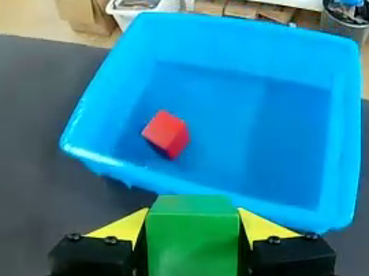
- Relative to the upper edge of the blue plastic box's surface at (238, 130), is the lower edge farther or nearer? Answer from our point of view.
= nearer
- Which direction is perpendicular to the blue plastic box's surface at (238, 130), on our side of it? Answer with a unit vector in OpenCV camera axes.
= x=-0.20, y=-0.44, z=-0.88
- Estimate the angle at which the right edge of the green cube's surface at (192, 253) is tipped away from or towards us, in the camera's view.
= 0 degrees
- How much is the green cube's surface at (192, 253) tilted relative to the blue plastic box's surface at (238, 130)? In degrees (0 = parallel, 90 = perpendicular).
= 26 degrees
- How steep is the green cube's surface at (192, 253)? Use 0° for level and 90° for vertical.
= 26 degrees
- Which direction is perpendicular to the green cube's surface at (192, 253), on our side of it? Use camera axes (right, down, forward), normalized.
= x=-0.02, y=-0.05, z=-1.00
